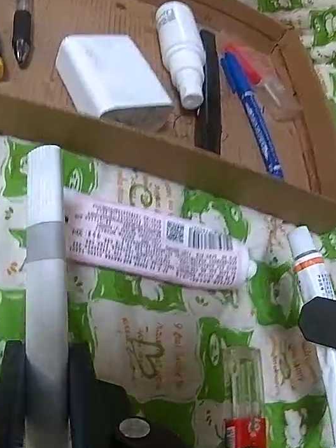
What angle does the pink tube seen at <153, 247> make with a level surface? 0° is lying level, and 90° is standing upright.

7°

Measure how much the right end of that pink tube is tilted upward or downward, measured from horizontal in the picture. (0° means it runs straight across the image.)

13° down

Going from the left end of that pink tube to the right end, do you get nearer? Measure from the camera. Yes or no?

no

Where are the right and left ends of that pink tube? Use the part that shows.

<249, 270> and <57, 225>

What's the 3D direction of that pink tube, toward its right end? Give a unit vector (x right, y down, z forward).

(0.92, 0.23, 0.31)

